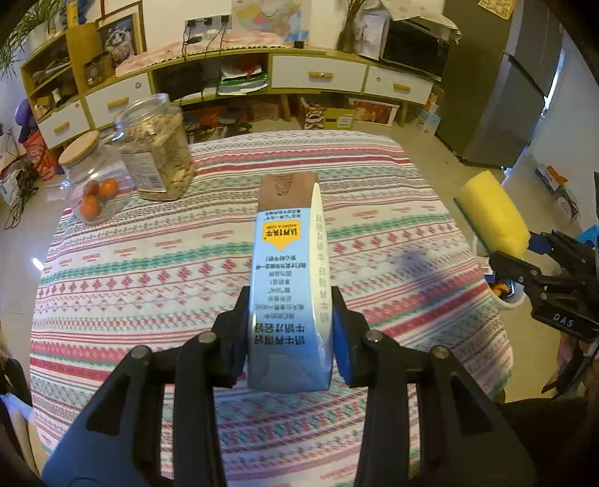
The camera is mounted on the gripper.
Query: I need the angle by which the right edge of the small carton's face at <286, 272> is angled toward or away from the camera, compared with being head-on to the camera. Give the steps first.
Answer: Normal (right, down, forward): [-0.07, -0.44, -0.90]
Result: toward by 7°
